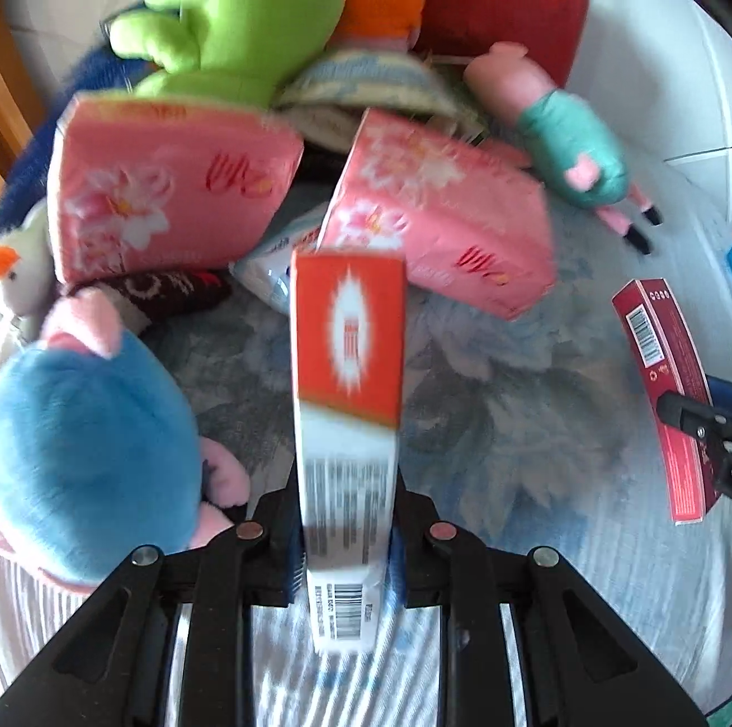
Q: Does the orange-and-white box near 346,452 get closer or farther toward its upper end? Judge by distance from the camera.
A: Closer
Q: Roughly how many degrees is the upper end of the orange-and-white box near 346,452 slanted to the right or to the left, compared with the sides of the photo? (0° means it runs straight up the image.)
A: 1° left
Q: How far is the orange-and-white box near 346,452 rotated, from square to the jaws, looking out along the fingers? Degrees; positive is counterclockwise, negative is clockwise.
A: 2
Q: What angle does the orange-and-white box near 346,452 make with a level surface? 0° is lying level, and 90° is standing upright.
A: 36°
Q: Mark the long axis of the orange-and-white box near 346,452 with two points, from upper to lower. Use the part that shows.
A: 342,248 and 350,654
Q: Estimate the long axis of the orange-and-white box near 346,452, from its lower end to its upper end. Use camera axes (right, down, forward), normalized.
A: x=0.00, y=-0.97, z=-0.25
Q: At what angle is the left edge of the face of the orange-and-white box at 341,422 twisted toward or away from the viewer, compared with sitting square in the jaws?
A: 0°
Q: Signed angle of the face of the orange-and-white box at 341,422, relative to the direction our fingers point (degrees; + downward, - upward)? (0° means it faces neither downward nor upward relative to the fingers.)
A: 3
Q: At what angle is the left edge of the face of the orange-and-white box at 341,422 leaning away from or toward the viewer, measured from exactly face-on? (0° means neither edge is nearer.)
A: 1° toward
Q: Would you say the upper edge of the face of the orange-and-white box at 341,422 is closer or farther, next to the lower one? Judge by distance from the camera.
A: Closer
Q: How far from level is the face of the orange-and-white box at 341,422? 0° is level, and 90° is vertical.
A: 37°
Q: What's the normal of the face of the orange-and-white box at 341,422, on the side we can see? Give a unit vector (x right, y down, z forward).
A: x=0.08, y=0.27, z=-0.96
